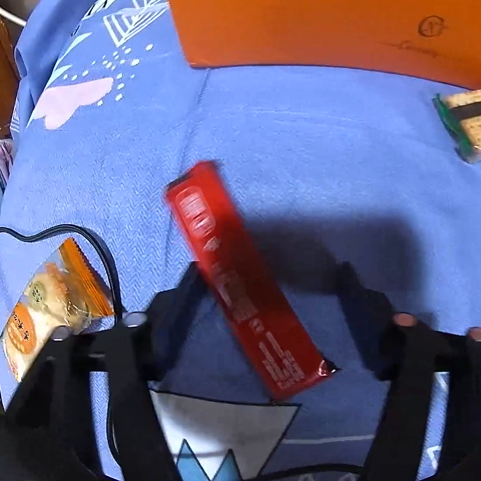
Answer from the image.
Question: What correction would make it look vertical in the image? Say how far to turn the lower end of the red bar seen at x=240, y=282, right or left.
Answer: Turn it 27° left

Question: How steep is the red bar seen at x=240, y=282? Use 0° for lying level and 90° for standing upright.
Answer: 1°

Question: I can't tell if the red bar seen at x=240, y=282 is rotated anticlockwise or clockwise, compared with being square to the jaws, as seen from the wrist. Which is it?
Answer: Anticlockwise

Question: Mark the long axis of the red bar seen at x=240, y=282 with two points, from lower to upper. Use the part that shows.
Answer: x=303, y=392 and x=186, y=167

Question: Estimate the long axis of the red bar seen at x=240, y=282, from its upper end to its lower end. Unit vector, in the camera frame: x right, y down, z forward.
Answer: (0.44, 0.87, -0.24)

